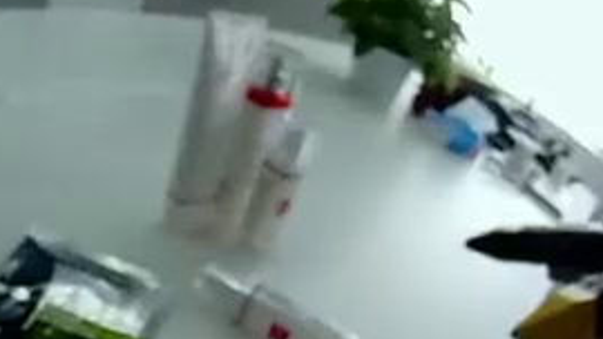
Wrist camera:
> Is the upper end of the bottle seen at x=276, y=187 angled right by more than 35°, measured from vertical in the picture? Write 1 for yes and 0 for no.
0
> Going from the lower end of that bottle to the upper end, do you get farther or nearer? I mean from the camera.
nearer
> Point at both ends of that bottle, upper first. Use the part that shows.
x=302, y=126 and x=250, y=248
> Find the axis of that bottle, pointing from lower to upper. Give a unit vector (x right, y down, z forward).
[0.39, -0.87, -0.30]
